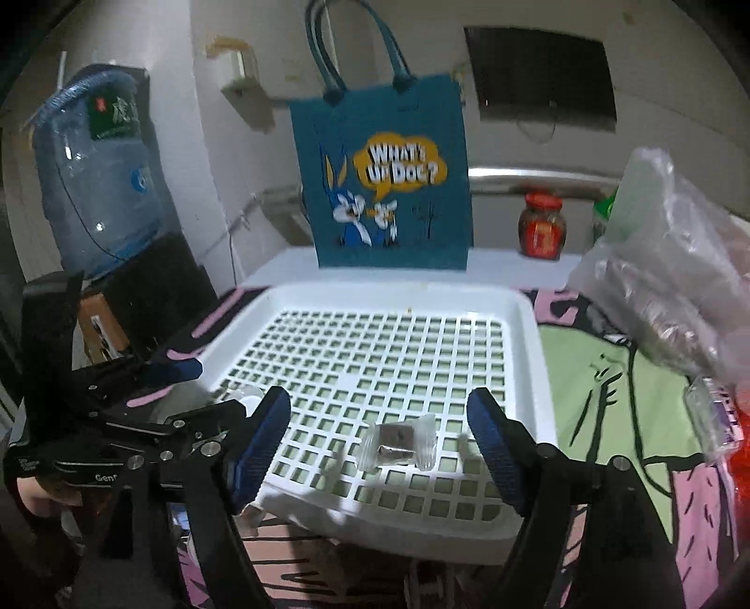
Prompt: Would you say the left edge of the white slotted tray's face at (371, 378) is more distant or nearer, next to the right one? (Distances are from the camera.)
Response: More distant.

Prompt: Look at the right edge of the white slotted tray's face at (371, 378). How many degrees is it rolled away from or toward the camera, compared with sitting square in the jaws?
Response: 9° toward.

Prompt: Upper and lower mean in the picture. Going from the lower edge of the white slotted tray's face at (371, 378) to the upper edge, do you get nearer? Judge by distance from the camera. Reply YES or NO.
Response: NO

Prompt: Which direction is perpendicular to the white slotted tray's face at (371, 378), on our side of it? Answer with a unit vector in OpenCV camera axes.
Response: (-0.15, -0.84, -0.52)

